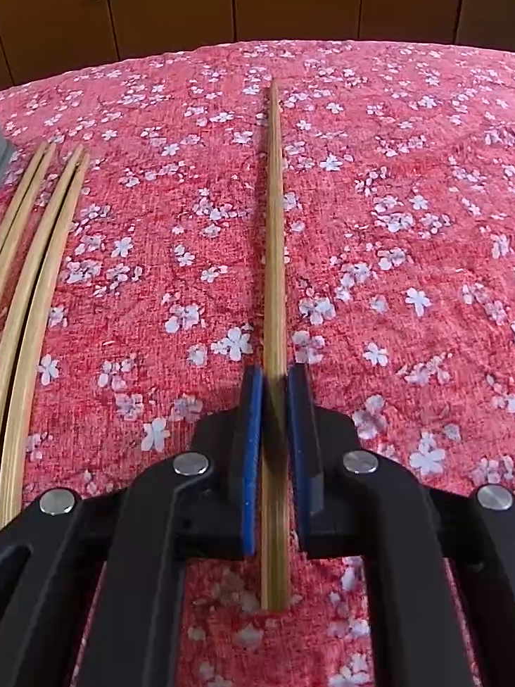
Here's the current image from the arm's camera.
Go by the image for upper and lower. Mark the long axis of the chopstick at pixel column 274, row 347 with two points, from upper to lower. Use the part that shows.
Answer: column 274, row 79 and column 274, row 611
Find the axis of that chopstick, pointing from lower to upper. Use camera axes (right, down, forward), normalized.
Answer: x=0.02, y=-0.85, z=0.53
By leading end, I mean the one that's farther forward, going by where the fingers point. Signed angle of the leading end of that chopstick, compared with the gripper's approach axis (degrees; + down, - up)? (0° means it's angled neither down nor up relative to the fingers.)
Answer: -34
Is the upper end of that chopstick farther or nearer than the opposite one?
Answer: Farther
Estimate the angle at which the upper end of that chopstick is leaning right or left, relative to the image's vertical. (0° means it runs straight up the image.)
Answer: 0°
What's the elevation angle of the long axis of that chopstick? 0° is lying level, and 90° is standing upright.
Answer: 1°
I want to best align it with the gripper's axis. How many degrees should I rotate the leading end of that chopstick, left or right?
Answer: 0°
